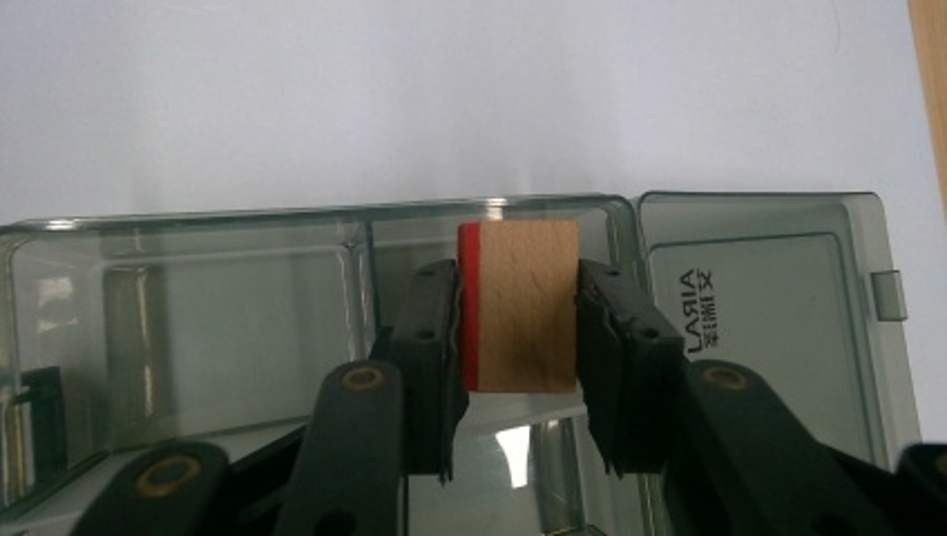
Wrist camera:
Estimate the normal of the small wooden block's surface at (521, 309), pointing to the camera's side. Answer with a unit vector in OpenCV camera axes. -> (0.03, 0.00, -1.00)
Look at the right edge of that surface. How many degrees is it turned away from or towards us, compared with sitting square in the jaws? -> 1 degree away from us
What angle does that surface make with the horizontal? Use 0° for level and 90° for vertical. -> 18 degrees
